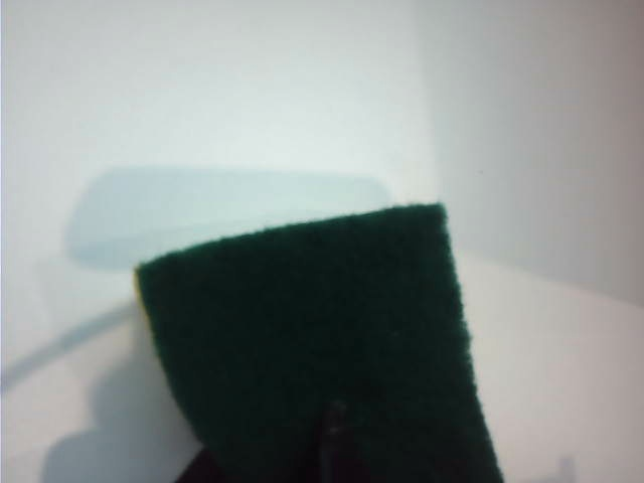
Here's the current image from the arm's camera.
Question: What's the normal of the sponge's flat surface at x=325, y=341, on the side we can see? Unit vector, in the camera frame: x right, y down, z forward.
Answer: (0.35, -0.13, -0.93)

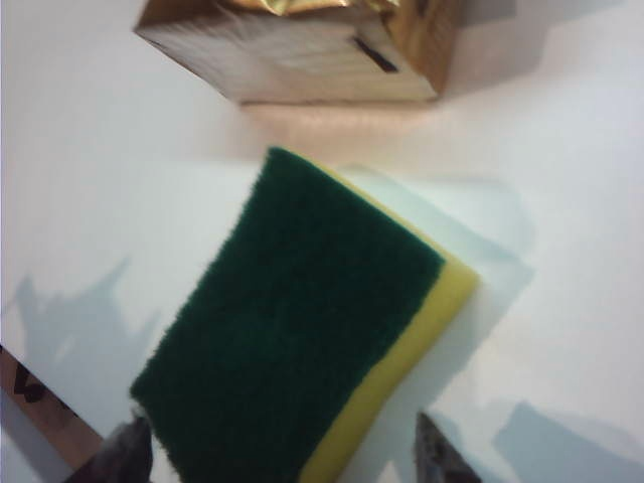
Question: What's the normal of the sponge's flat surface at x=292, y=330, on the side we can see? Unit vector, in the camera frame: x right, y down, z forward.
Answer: (-0.58, -0.17, -0.80)

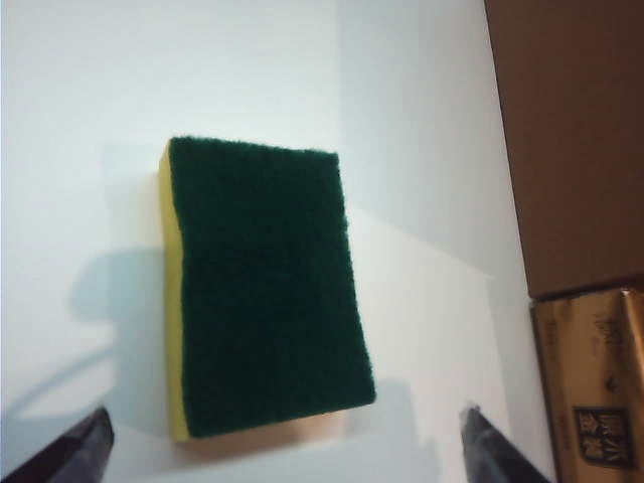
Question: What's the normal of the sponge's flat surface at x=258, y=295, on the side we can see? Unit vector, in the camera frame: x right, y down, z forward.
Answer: (0.46, -0.27, -0.84)

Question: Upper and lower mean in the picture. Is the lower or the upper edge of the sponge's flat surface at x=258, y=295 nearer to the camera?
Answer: The lower edge.

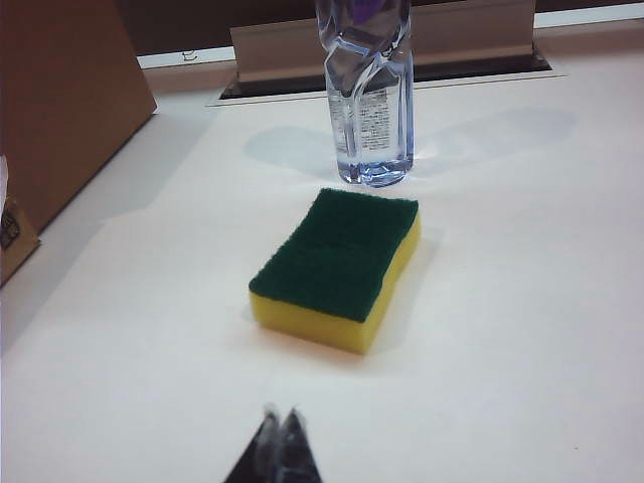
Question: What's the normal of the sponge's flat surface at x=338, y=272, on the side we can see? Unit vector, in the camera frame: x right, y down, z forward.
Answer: (-0.13, -0.76, -0.64)

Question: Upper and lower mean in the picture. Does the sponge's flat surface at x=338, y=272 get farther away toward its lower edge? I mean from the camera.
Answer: No.

